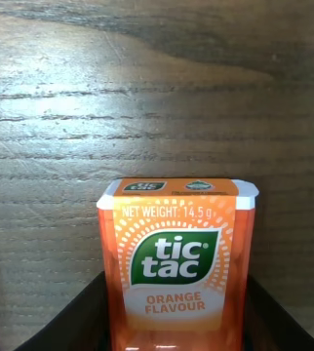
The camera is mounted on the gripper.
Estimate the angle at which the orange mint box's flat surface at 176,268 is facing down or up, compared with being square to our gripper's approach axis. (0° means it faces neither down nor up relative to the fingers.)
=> up by 16 deg
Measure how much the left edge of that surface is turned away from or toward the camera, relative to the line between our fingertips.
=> toward by 5 deg
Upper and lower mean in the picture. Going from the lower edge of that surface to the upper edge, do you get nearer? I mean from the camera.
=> yes
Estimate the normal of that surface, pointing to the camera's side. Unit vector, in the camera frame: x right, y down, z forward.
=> x=-0.03, y=0.18, z=-0.98
